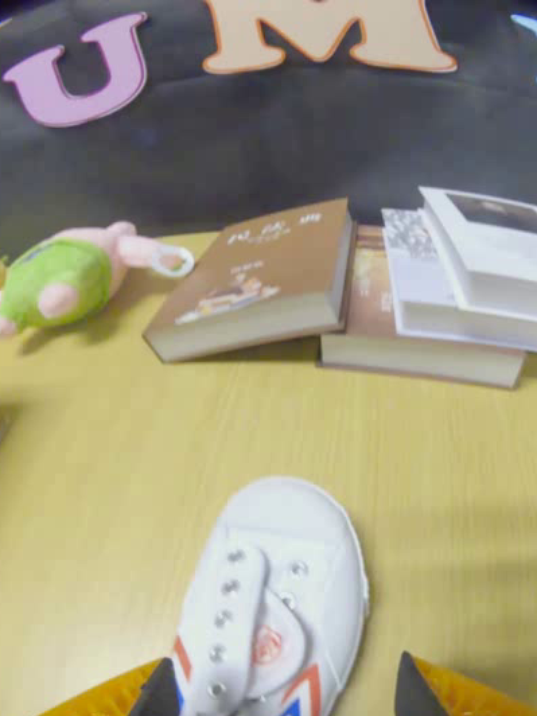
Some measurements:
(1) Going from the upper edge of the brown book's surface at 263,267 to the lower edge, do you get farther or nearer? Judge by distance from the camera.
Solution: nearer
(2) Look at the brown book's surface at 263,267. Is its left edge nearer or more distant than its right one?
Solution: more distant
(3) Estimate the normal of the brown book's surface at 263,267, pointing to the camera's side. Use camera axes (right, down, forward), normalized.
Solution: (-0.38, -0.74, -0.55)
